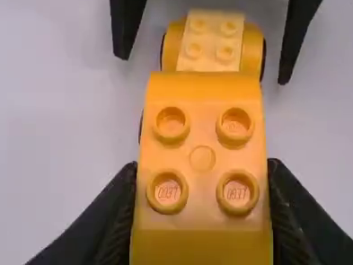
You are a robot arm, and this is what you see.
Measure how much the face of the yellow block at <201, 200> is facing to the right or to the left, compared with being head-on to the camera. left by 1°
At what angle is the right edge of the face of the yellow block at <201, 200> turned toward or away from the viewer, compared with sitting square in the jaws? toward by 1°
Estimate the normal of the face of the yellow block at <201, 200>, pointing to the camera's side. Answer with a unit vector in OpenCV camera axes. [-0.09, -0.27, -0.96]
